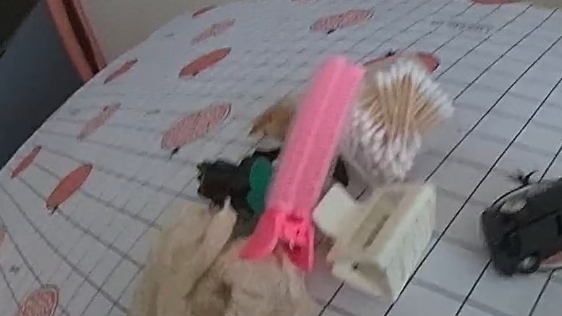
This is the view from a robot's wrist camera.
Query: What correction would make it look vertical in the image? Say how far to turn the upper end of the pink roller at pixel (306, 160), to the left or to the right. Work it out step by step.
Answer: Ends: upper (347, 59); lower (275, 266)
Result: turn it 19 deg to the left
